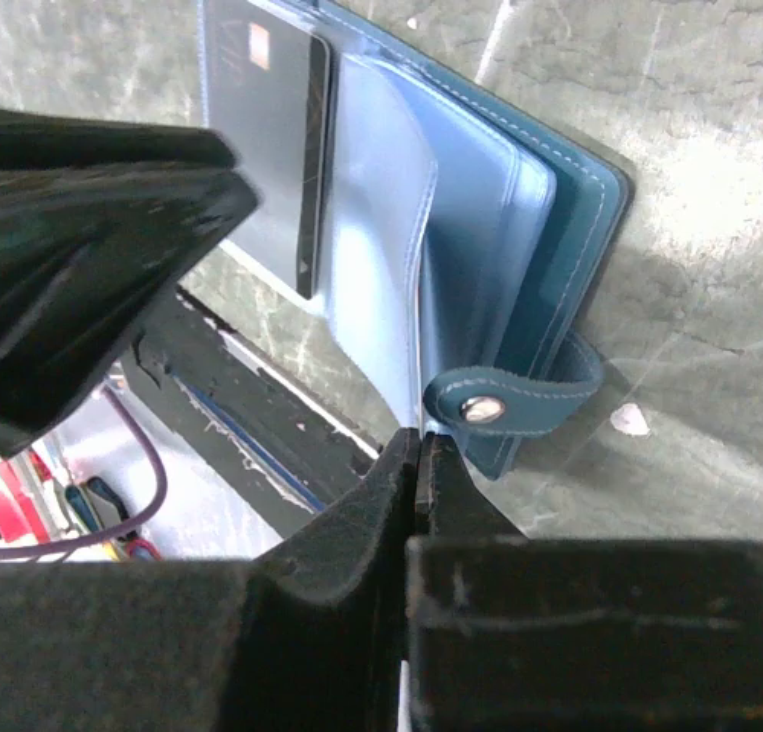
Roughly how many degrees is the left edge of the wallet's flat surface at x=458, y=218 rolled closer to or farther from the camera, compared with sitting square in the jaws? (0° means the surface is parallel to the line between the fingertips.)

46 deg farther

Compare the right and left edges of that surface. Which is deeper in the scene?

left

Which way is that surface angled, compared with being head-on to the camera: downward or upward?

down

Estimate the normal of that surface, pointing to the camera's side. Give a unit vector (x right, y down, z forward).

[-0.79, 0.29, -0.54]

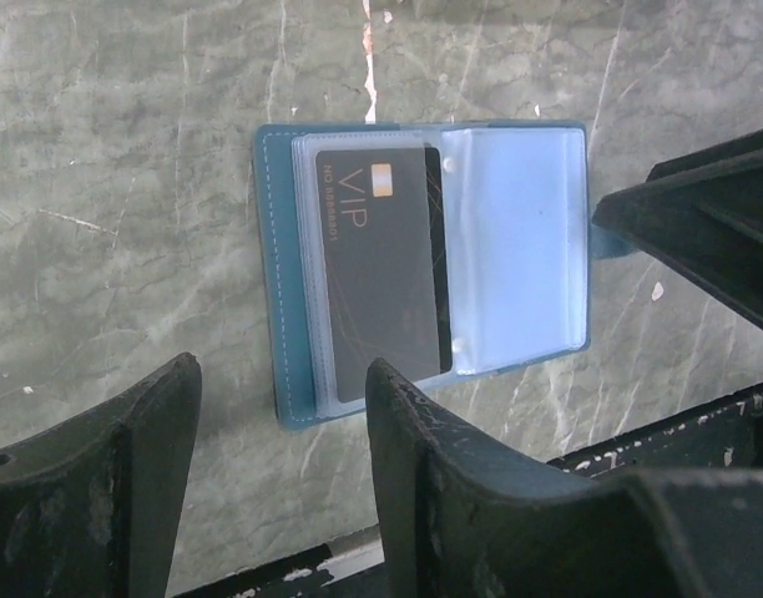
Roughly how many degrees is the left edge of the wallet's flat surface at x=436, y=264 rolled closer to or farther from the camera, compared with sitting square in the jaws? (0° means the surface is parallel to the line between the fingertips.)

27 deg closer

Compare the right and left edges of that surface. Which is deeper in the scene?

right

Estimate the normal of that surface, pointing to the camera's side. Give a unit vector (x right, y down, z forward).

[0.57, 0.08, -0.82]

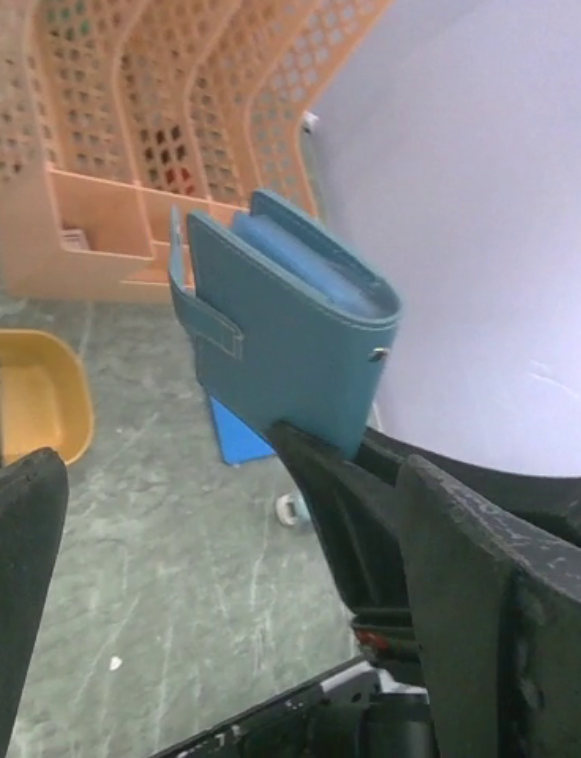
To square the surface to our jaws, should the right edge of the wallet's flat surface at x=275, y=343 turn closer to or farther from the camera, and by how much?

turn it 39 deg farther from the camera

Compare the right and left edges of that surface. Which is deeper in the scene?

left

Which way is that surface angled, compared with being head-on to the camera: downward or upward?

down

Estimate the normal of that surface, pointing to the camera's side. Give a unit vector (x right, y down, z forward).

[-0.62, 0.60, -0.50]

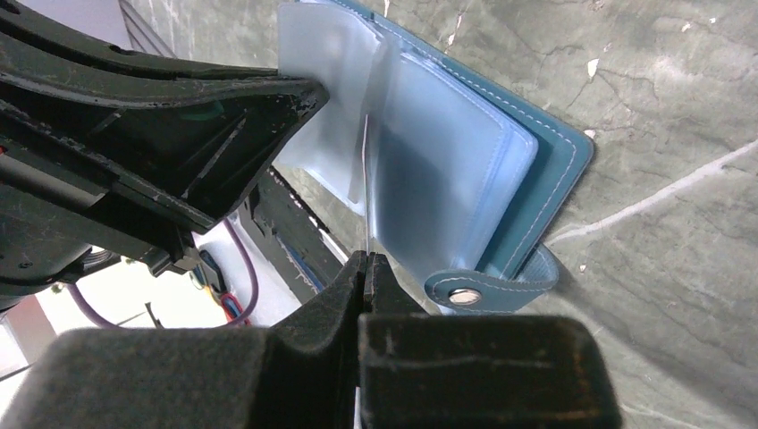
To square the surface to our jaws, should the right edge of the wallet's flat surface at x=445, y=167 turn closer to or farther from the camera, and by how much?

turn it 53 deg farther from the camera

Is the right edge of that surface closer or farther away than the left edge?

closer

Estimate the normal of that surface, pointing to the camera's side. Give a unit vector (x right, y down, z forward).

[-0.81, 0.30, -0.50]

